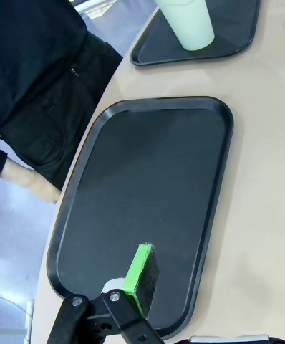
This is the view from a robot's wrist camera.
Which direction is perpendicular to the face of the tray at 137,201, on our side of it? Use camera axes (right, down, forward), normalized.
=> (-0.51, -0.41, -0.76)
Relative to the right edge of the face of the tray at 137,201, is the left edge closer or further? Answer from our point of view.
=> Further
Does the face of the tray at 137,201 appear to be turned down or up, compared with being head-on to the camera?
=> Up
